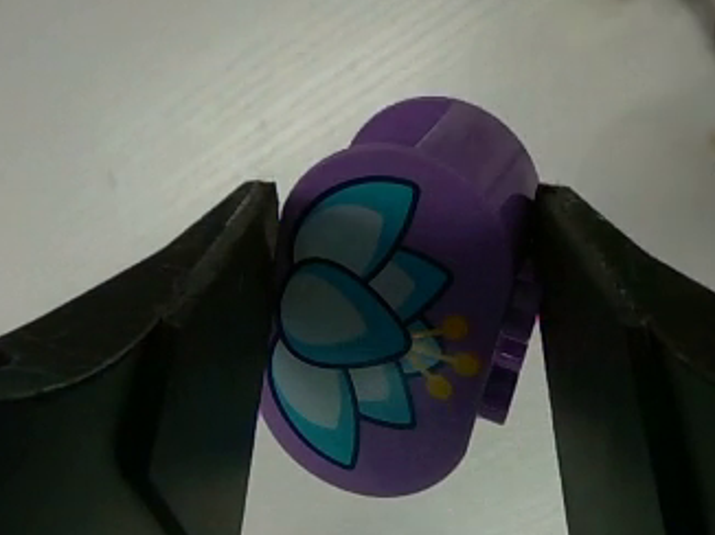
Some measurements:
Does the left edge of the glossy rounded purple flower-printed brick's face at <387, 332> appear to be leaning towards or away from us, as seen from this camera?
Away
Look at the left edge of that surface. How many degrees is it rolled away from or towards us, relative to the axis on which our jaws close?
15 degrees away
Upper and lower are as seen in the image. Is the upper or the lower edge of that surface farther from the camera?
Lower
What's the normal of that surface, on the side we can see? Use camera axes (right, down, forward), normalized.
x=-0.33, y=0.40, z=-0.86
